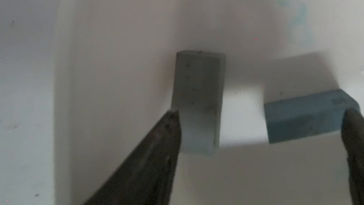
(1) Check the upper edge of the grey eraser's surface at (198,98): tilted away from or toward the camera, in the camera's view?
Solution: toward the camera
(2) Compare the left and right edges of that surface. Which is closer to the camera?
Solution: the right edge
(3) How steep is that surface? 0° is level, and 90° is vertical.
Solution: 3 degrees
